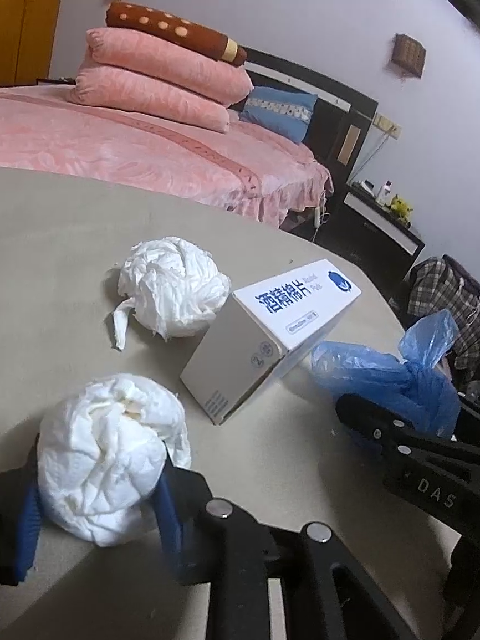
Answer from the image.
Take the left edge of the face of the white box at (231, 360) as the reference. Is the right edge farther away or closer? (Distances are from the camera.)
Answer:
Closer.
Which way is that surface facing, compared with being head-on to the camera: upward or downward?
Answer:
Down.
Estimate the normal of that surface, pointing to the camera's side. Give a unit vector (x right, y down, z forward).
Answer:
(-0.59, 0.24, -0.77)
